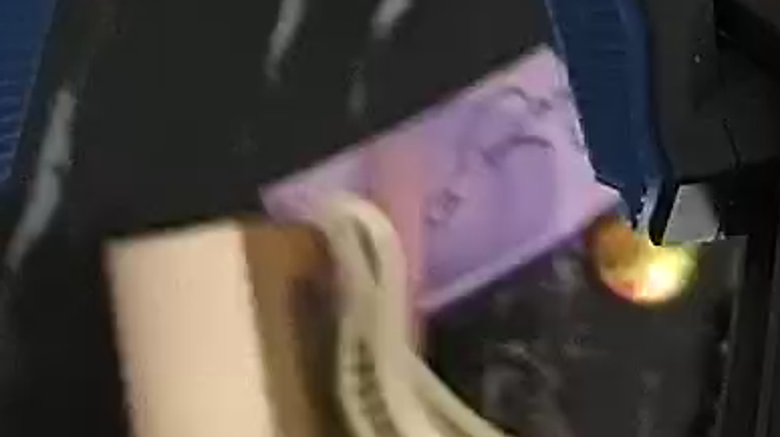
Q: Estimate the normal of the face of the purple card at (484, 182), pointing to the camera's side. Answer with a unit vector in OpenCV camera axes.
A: [-0.03, -0.09, -1.00]
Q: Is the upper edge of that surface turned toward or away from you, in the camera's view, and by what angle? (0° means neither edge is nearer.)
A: 7° away
